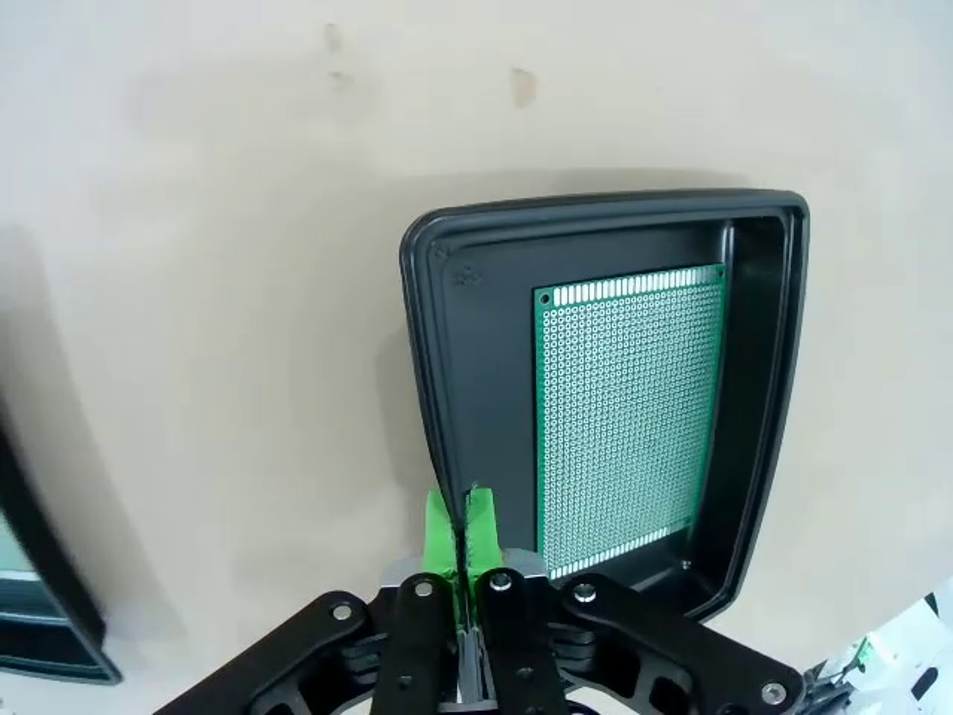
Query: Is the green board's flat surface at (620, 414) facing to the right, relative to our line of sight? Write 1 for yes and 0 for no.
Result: 1
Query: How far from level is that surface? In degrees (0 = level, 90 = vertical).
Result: 5 deg
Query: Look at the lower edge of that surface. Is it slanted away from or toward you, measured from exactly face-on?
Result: away
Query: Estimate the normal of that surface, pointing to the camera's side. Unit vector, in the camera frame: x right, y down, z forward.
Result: x=0.28, y=0.35, z=-0.89
